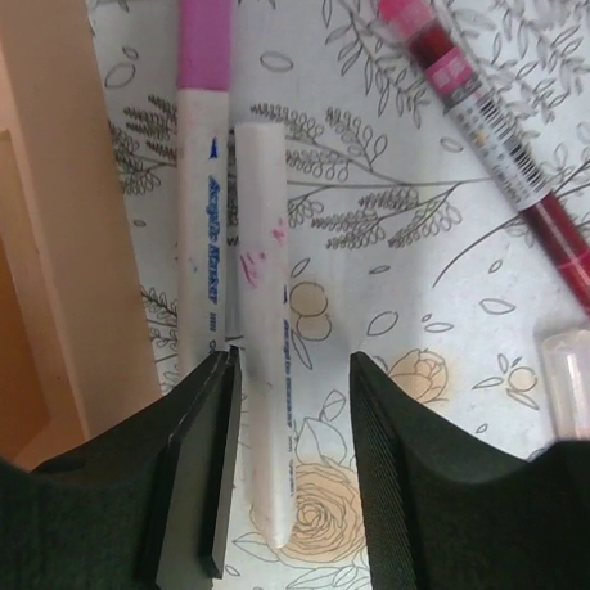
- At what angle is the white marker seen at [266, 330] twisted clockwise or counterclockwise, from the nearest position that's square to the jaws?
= 2° counterclockwise
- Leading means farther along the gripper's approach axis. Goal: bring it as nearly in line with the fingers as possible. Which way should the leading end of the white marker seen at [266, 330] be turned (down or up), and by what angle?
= Turn it 56° down
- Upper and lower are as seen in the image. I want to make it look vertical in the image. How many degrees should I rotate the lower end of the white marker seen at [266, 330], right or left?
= Turn it 2° left
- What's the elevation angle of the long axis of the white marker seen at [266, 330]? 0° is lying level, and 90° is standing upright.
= 2°
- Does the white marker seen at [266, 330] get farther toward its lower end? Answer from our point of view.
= Yes
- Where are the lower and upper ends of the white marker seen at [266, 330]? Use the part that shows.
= [275, 546] and [258, 123]
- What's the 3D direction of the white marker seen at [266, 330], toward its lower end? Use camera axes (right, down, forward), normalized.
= x=0.02, y=0.96, z=0.29
